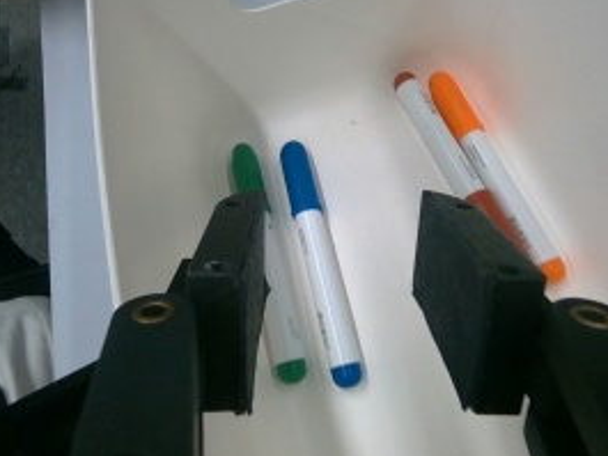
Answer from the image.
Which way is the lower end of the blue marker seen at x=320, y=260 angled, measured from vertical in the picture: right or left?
right

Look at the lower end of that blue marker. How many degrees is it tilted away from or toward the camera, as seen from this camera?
16 deg toward

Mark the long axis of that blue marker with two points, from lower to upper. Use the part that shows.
x=351, y=387 and x=290, y=141

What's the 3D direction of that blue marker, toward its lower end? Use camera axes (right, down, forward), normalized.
[0.22, 0.92, -0.32]

